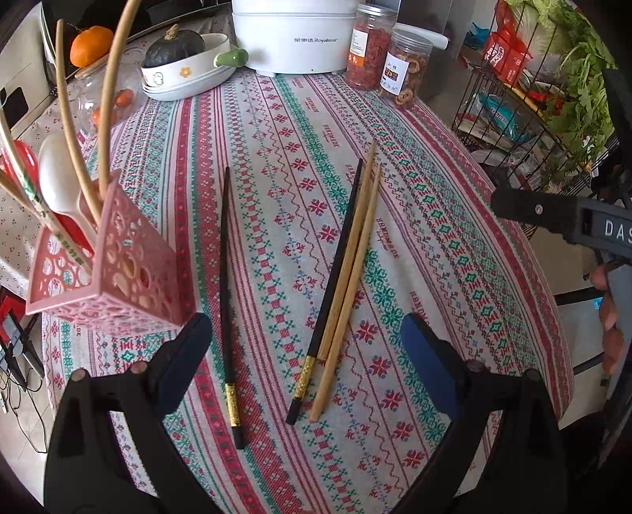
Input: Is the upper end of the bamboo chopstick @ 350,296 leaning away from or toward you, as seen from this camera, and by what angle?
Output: 25 deg away
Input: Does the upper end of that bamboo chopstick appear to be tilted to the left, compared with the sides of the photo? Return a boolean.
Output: false
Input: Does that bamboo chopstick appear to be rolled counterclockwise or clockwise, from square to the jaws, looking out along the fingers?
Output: CW
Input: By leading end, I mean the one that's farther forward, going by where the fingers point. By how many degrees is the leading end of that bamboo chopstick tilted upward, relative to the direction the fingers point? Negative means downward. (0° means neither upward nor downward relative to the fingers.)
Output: 48
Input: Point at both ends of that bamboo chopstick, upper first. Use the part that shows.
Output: 379,166 and 310,421
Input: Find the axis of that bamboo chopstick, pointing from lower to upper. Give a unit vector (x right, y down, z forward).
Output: [0.29, -0.86, 0.42]
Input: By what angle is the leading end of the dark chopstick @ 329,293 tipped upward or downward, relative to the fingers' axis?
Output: 47 deg up
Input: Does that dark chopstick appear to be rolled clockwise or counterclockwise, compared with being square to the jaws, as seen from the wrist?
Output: CW
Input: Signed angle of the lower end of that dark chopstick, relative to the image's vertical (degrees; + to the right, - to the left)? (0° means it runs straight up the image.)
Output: -15
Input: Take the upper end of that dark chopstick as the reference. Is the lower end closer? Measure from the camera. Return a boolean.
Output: true
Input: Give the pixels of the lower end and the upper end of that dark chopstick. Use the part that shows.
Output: 289,424 and 362,158
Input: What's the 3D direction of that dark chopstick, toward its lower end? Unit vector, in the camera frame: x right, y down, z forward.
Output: [-0.27, 0.86, -0.43]
